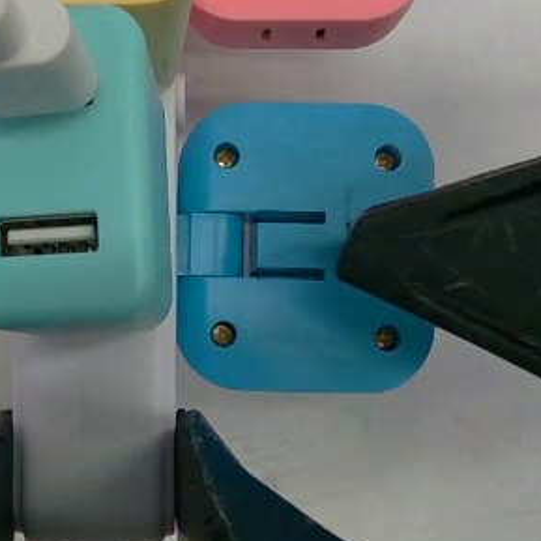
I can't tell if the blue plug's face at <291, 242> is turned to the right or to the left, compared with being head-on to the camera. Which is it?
Right
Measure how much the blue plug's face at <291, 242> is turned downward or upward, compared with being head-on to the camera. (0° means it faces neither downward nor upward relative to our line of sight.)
8 degrees up
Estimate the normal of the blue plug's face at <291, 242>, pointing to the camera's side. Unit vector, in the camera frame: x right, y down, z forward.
[0.16, -0.10, -0.98]
